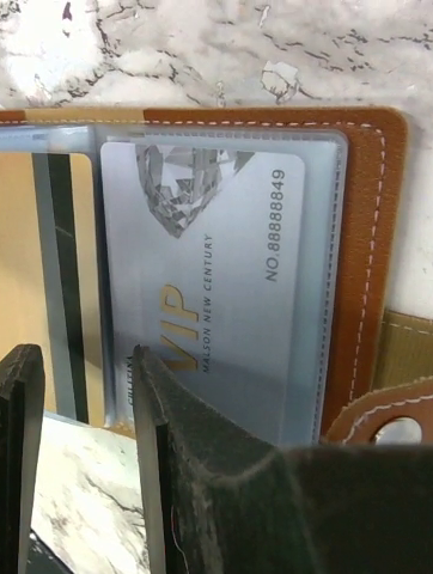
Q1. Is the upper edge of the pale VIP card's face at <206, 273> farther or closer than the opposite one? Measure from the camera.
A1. Closer

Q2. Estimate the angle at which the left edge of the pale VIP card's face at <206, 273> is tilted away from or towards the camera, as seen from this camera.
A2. 27 degrees away from the camera

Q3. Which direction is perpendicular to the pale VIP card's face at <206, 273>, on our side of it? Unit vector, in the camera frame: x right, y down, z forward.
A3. x=-0.42, y=0.32, z=-0.85

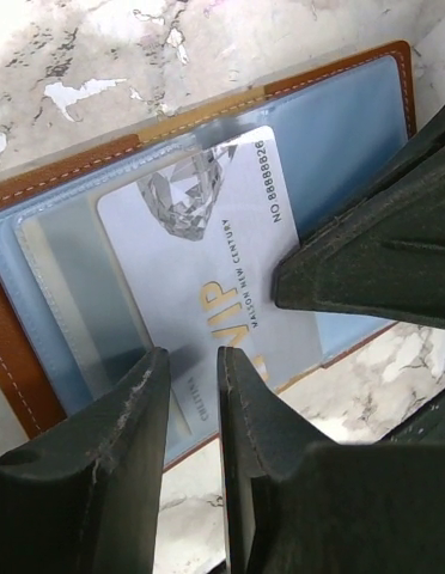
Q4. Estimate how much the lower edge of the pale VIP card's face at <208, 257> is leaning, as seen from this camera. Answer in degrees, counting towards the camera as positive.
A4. -13

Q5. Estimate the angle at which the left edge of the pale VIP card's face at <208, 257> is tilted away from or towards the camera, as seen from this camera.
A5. 32 degrees towards the camera

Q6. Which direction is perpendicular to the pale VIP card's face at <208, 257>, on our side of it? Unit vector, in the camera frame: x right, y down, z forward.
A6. x=0.54, y=0.24, z=-0.81

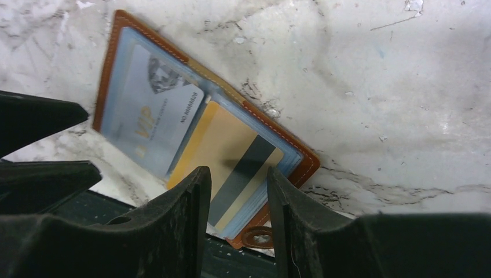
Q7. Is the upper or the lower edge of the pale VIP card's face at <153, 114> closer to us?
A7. The upper edge

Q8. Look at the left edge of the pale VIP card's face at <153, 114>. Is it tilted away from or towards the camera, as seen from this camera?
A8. Away from the camera

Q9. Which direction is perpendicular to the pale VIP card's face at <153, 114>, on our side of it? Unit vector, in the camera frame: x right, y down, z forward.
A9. x=-0.43, y=0.30, z=-0.85

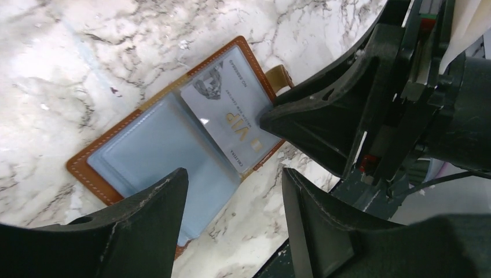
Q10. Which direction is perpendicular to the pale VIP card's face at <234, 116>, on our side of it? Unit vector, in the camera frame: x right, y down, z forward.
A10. x=0.33, y=0.21, z=-0.92

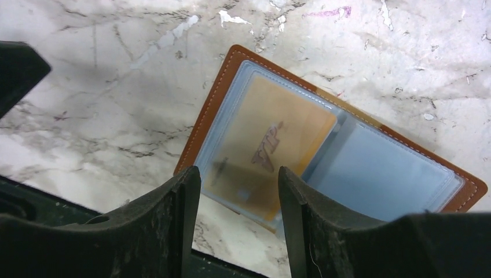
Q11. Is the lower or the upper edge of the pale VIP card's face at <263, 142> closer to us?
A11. The upper edge

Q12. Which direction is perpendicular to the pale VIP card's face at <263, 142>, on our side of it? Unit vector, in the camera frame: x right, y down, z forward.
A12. x=-0.27, y=0.23, z=-0.93

